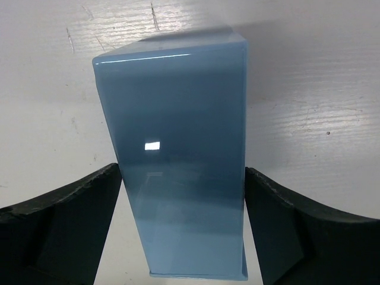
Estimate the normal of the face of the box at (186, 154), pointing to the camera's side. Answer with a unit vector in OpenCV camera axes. (-0.07, 0.46, -0.88)
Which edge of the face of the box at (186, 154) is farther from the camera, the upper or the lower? Lower
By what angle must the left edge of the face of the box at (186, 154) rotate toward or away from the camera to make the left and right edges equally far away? Turn it 6° toward the camera
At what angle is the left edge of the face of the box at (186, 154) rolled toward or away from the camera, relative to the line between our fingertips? 4° away
